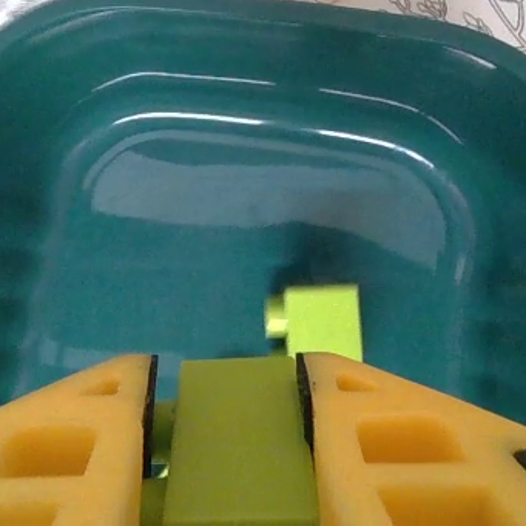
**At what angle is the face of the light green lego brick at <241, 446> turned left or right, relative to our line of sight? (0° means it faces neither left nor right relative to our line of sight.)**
10 degrees left

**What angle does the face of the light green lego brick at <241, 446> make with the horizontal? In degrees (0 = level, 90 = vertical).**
60 degrees

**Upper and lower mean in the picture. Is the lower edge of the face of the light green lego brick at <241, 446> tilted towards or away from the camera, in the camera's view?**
towards

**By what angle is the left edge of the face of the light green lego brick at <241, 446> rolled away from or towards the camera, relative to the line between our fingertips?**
7 degrees away

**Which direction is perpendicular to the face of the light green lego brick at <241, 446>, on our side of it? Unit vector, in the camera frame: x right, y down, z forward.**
[-0.11, -0.87, -0.49]

